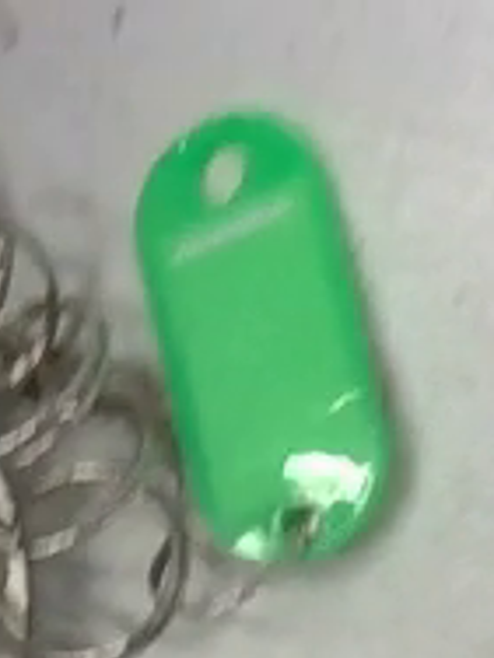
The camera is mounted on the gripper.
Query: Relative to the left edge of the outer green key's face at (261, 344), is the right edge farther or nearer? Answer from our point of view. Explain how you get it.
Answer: Normal (right, down, forward): (-0.35, -0.26, -0.90)
Result: nearer
